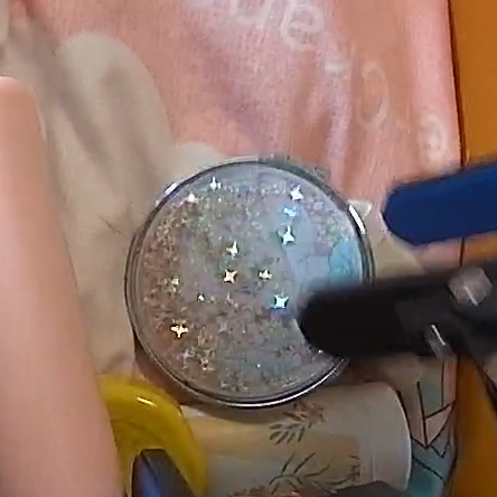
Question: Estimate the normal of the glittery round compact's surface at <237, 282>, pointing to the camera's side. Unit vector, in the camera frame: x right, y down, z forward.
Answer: [-0.02, -0.17, -0.99]

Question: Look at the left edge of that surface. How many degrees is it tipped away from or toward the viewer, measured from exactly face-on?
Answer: away from the viewer by 2°

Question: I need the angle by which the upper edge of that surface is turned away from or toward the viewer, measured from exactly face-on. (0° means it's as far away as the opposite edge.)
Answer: away from the viewer by 7°

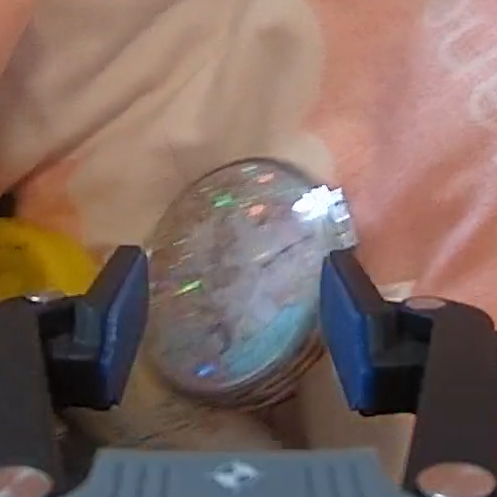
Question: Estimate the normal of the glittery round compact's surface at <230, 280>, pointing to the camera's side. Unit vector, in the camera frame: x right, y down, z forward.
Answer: [-0.56, -0.29, -0.78]

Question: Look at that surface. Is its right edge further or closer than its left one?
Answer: closer

